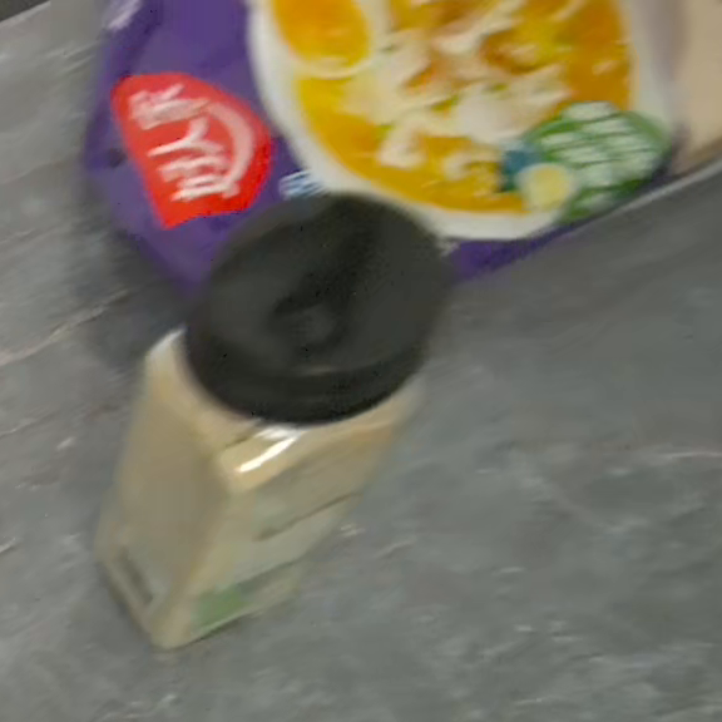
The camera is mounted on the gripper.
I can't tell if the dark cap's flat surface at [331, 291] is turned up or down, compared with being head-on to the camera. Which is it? Up.
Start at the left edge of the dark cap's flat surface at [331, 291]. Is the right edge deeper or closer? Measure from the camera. Deeper.
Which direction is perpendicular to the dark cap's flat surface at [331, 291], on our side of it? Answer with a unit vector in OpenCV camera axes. [0.26, -0.59, -0.76]
